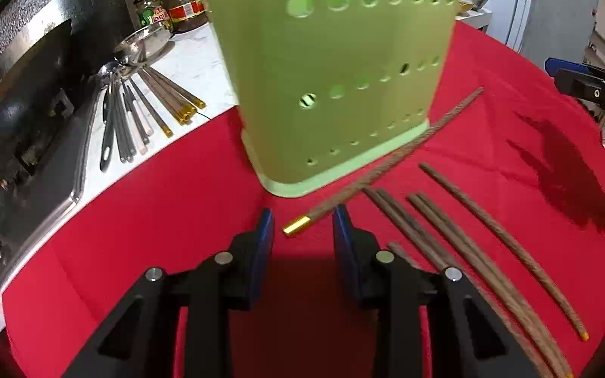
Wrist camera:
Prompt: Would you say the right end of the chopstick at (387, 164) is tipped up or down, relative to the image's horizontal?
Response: Up

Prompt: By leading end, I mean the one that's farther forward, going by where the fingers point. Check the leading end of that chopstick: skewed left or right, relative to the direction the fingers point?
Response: Right

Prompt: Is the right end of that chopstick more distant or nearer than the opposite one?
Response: More distant

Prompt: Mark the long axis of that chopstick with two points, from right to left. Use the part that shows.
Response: (482, 87) and (283, 233)

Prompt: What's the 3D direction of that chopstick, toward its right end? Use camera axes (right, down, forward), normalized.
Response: (0.84, -0.50, 0.22)

